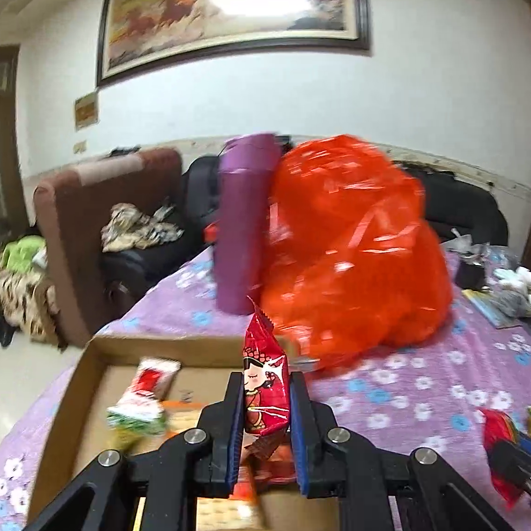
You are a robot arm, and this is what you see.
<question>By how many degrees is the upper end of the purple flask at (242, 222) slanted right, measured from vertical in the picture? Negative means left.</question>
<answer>4</answer>
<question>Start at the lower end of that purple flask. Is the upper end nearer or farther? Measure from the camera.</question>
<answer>Nearer.</answer>
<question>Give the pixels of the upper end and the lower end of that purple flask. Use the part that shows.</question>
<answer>(250, 131) and (236, 314)</answer>
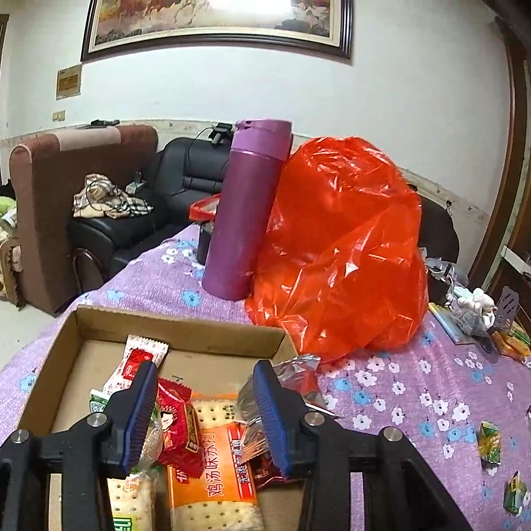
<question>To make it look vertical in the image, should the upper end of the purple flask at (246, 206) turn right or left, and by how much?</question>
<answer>Turn it 16° left.</answer>
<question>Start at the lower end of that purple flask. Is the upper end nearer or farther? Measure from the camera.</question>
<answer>Nearer.</answer>
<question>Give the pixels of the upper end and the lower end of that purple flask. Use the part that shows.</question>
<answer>(270, 116) and (219, 297)</answer>
